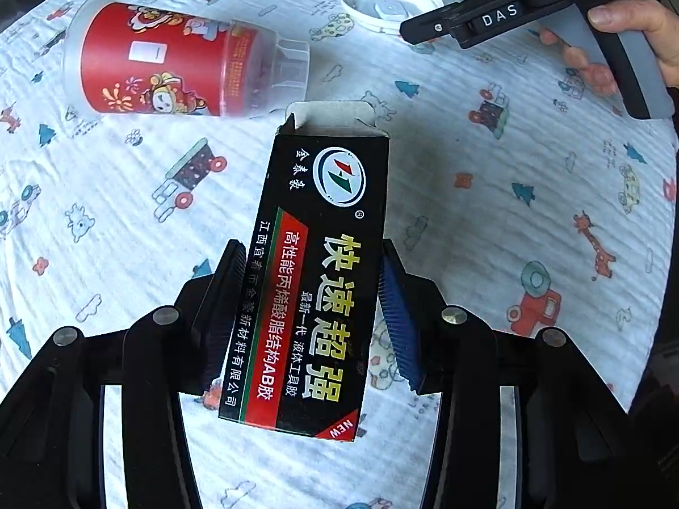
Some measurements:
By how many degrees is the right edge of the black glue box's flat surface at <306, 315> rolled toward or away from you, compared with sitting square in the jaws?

2° toward

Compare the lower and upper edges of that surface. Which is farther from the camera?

upper

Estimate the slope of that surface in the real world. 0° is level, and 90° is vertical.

2°

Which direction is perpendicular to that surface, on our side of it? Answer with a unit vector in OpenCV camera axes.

(0.06, -0.35, -0.94)

